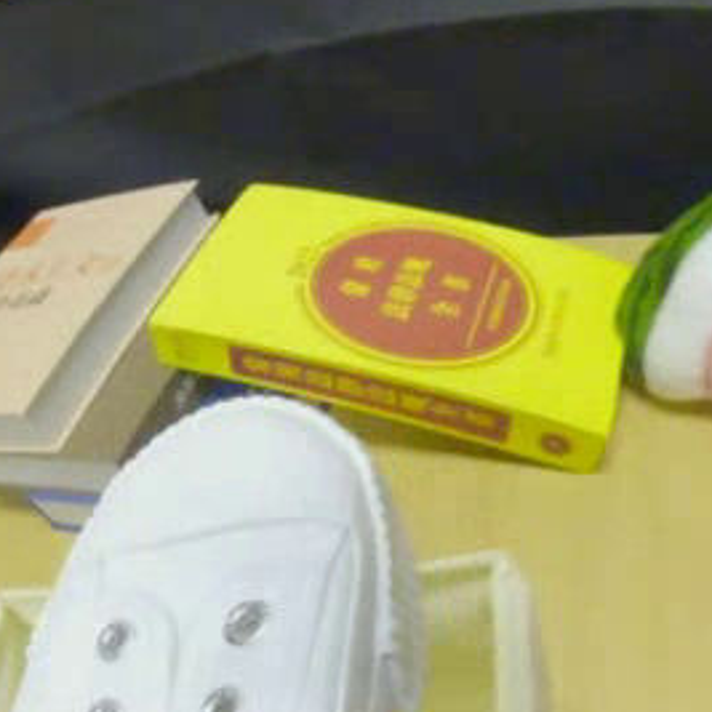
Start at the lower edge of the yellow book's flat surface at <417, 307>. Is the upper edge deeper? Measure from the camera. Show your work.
Normal (right, down, forward): x=0.04, y=-0.68, z=-0.73
Result: Yes
